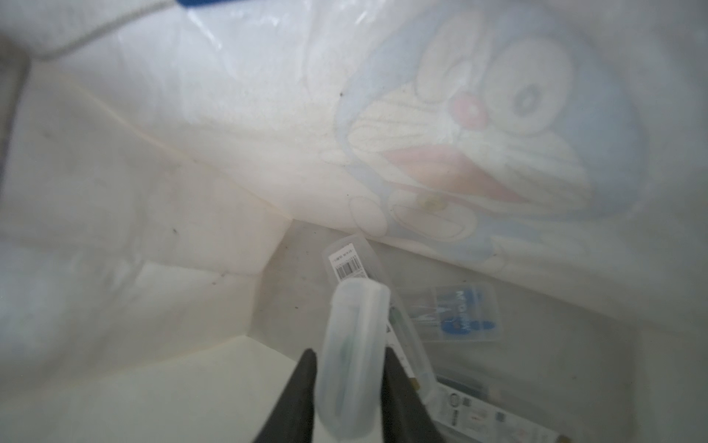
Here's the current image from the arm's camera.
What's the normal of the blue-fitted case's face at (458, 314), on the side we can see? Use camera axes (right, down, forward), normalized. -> (-0.21, -0.25, -0.94)
